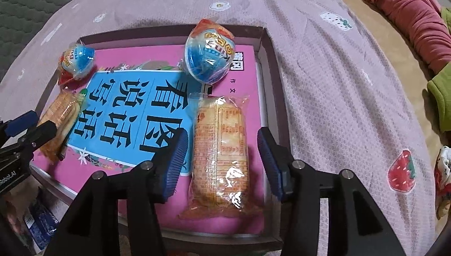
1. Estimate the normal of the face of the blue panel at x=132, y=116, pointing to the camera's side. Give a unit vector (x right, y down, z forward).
x=0.01, y=-0.41, z=-0.91
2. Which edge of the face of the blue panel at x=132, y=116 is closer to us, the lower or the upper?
lower
